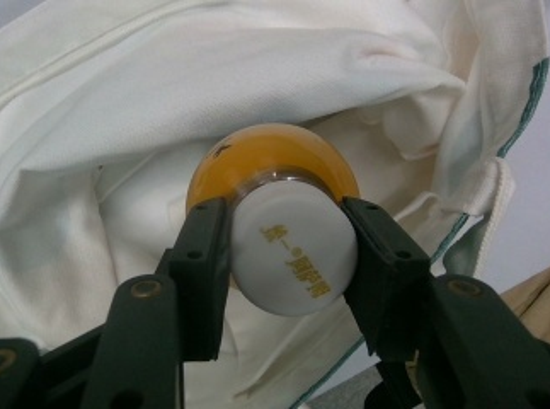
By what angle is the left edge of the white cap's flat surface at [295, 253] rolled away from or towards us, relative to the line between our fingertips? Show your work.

Normal (right, down, forward): (0.05, 0.20, -0.98)
Line between the fingertips: (1.00, 0.00, 0.07)
Result: 1 deg away.

